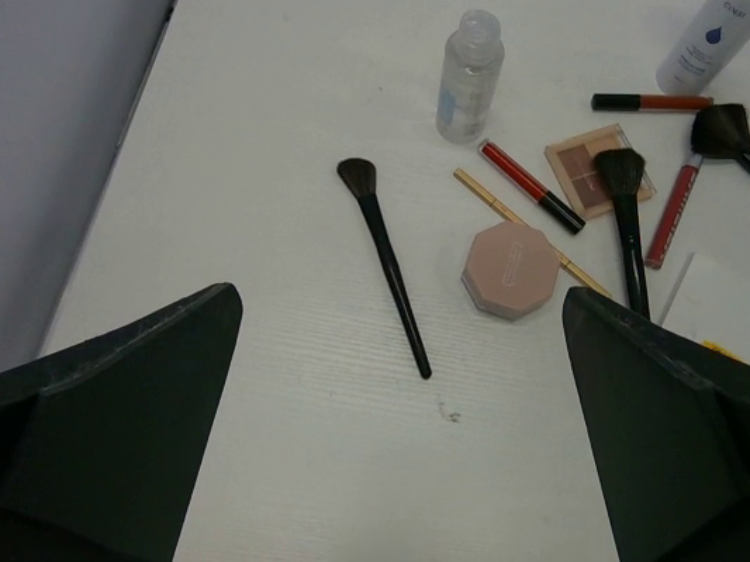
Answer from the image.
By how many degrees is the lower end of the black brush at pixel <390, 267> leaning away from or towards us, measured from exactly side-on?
towards by 17 degrees
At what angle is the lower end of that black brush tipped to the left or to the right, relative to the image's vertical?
right by 18 degrees
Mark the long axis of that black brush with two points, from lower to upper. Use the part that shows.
<427, 378> and <354, 157>
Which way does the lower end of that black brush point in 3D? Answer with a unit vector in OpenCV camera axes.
x=0.30, y=0.92, z=-0.26
